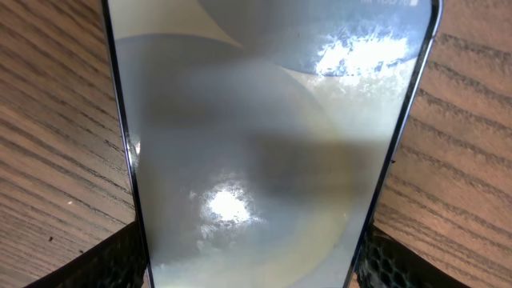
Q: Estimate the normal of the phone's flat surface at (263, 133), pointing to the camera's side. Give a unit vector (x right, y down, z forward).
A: x=0.00, y=0.38, z=-0.93
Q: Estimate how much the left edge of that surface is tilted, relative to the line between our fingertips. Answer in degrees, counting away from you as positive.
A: 0
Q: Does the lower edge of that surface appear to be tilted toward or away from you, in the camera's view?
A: away from me
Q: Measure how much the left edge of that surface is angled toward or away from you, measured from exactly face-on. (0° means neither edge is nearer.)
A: 2 degrees toward me
